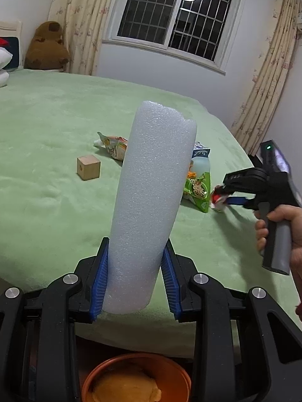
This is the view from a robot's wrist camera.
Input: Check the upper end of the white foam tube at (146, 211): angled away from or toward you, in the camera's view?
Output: toward
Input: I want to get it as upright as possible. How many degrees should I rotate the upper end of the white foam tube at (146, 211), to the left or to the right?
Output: turn it 8° right
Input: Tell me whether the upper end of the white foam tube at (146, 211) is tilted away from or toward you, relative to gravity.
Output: away
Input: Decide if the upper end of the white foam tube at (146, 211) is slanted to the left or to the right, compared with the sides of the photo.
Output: right
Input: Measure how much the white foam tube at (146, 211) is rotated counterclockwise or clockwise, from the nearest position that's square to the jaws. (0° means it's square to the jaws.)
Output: 11° CW
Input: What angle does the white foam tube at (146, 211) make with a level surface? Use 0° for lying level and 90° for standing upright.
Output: 58°
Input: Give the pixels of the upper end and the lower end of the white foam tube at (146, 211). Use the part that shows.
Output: (168, 105) and (122, 316)
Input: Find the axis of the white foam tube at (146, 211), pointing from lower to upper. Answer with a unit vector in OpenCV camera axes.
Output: (0.21, -0.97, -0.14)
